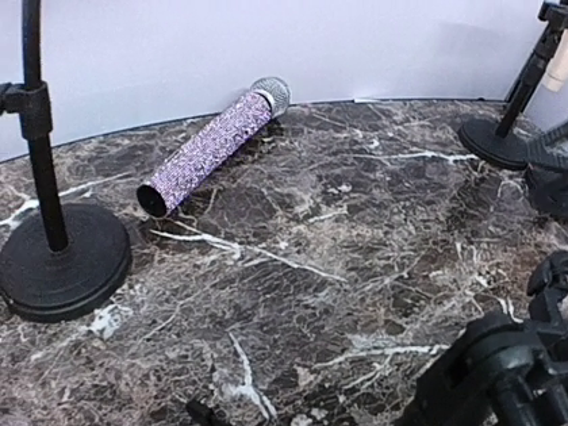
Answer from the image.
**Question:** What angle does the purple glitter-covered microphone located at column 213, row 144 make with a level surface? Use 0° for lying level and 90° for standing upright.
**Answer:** 3 degrees

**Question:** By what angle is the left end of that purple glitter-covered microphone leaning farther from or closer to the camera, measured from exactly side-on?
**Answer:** 45 degrees closer

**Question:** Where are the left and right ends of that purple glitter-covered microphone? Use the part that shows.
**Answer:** column 144, row 209 and column 286, row 85

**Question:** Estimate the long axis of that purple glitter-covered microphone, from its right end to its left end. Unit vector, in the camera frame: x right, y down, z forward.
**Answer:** [-0.44, 0.58, -0.69]

